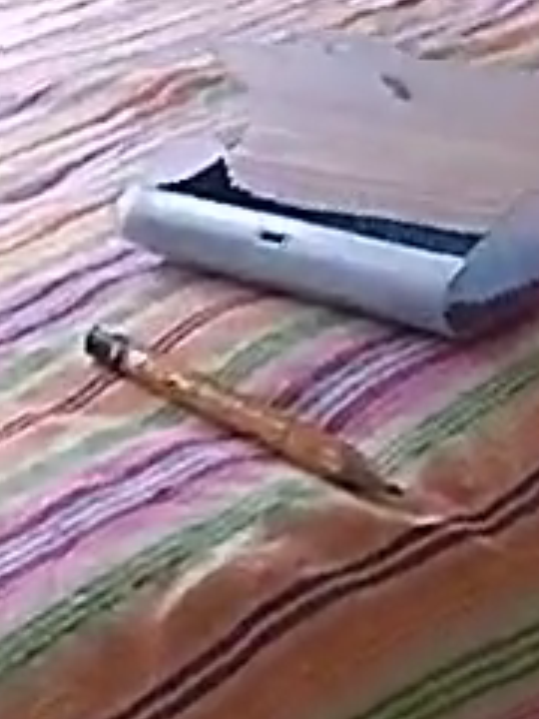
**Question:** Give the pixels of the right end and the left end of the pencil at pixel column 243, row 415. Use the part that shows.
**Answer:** column 401, row 491 and column 83, row 341

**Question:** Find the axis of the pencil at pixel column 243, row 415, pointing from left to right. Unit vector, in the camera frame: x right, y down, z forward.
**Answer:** x=0.58, y=0.23, z=-0.78

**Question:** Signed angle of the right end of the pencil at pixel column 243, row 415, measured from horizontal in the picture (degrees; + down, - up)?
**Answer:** 25

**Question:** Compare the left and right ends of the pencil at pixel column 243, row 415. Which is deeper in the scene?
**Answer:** the left end

